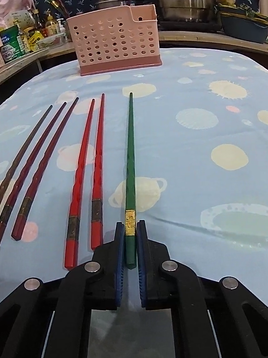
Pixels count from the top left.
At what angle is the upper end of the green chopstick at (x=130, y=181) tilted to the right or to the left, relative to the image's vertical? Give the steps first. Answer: Ends: upper (x=130, y=92); lower (x=130, y=269)
Result: 0°
